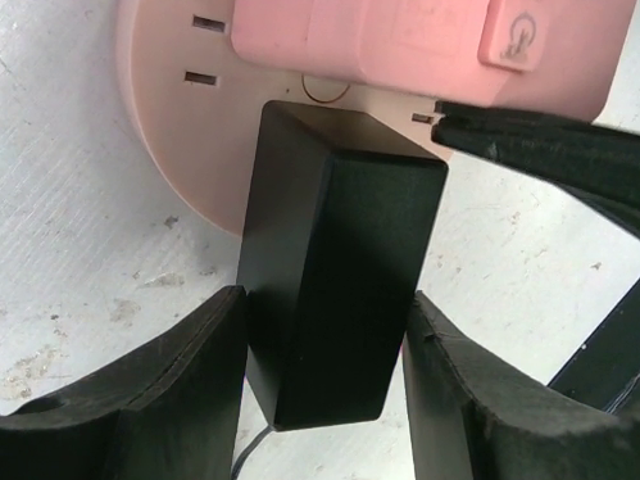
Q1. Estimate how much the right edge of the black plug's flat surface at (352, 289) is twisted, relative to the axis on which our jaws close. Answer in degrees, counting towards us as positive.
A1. -20

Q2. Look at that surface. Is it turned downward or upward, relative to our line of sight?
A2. Down

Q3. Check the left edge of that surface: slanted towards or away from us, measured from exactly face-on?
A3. Towards

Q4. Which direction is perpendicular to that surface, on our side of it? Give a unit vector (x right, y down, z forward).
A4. [0.29, 0.42, -0.86]

